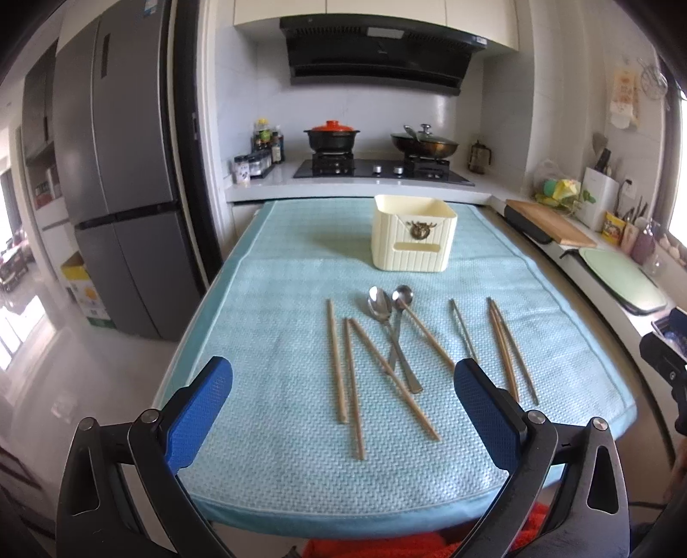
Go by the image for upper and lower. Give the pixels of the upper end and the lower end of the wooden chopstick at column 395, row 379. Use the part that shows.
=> column 351, row 317 and column 439, row 440
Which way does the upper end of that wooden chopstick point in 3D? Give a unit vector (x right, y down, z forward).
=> [-0.41, -0.51, 0.76]
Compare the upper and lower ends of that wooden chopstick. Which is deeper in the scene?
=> The upper end.
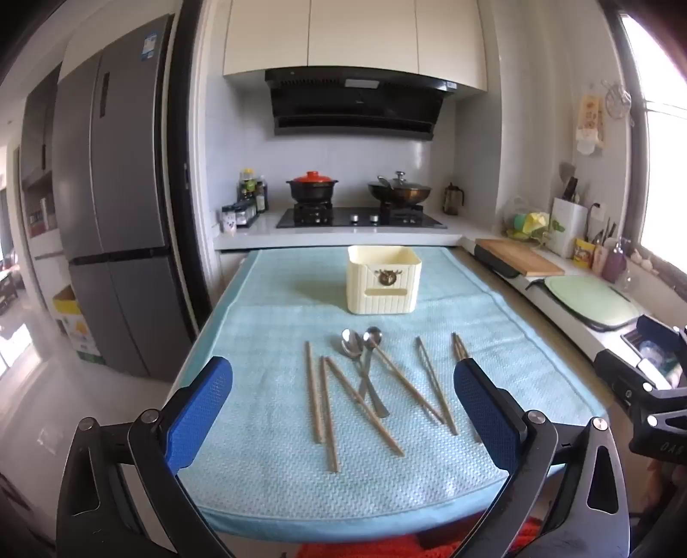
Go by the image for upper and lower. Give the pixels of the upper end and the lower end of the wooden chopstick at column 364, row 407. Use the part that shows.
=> column 327, row 357 and column 403, row 456
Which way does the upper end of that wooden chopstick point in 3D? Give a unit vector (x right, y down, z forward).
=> [-0.46, -0.35, 0.82]
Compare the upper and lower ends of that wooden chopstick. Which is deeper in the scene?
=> The upper end.
